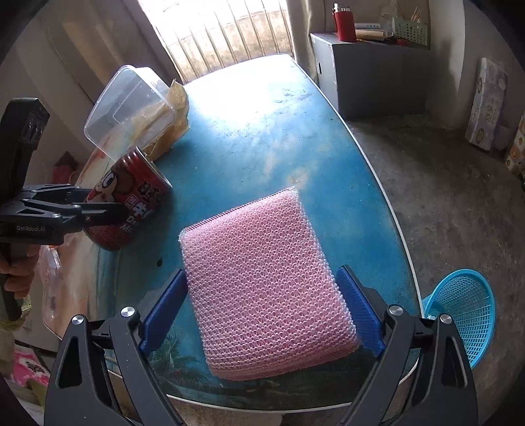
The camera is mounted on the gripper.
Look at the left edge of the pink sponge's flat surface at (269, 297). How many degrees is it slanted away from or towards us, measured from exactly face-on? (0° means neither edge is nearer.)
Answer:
away from us by 7 degrees
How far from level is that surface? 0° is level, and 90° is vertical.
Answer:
6 degrees
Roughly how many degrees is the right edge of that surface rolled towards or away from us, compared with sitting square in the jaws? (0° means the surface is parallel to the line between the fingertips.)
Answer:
towards us by 10 degrees
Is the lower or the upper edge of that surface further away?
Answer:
the upper edge
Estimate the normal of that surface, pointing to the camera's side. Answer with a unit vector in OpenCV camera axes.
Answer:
(-0.16, -0.54, -0.83)
